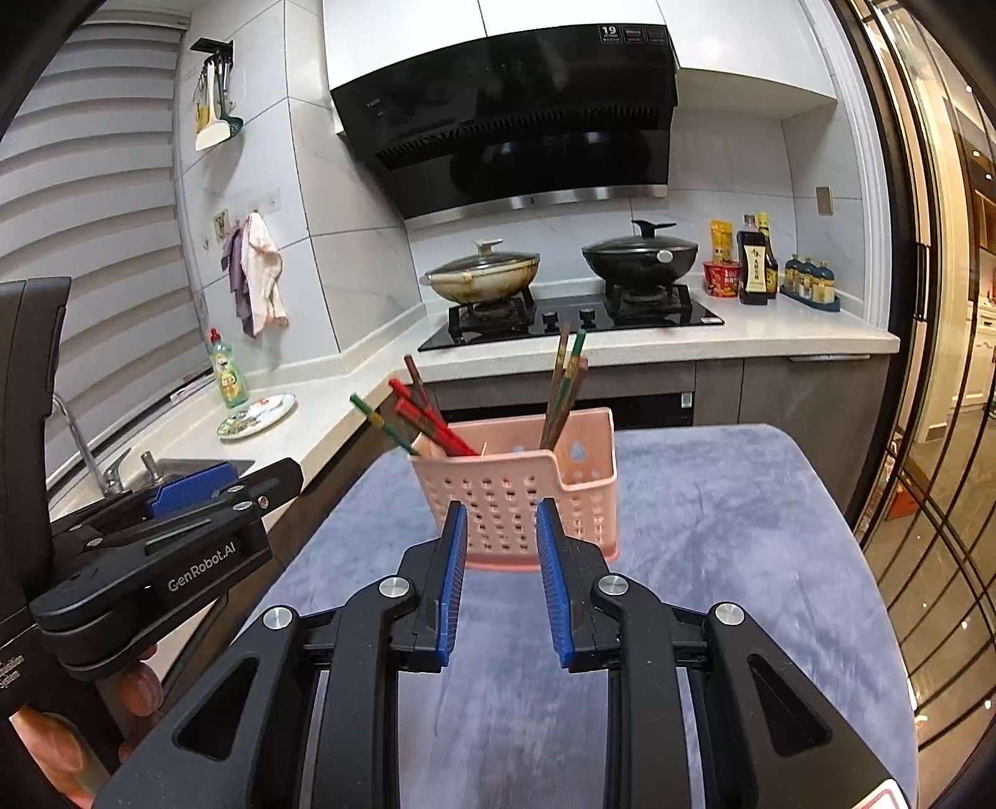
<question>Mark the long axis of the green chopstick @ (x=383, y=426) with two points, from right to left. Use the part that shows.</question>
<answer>(x=418, y=456) and (x=350, y=395)</answer>
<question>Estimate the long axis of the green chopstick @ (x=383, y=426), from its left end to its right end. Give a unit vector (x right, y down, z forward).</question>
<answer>(0.57, 0.64, 0.51)</answer>
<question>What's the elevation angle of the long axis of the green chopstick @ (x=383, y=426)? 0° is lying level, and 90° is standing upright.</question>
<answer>63 degrees</answer>
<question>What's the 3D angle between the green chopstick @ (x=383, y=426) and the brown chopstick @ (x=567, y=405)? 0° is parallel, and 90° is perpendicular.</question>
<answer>51 degrees</answer>
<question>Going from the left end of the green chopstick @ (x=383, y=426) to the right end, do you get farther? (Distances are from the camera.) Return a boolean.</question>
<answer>true</answer>
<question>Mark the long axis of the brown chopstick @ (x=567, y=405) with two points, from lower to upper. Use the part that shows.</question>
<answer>(x=546, y=450) and (x=587, y=359)</answer>
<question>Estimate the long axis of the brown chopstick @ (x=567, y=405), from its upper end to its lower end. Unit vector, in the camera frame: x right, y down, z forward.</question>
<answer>(-0.27, 0.82, 0.51)</answer>
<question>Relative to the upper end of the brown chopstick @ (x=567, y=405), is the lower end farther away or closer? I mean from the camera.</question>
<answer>farther away</answer>
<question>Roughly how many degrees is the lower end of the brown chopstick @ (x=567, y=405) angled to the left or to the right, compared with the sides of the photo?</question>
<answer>24 degrees to the left</answer>
